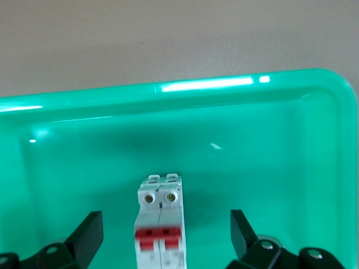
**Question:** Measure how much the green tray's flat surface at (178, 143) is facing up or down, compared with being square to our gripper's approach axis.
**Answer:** 0°

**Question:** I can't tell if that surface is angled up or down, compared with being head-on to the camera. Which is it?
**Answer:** Down

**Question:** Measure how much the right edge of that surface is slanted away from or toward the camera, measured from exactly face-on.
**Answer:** 1° toward the camera

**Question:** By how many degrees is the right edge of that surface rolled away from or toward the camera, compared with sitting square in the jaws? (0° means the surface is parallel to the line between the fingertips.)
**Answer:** 1° toward the camera

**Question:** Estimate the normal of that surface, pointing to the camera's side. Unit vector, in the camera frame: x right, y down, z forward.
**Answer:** x=-0.01, y=0.11, z=-0.99

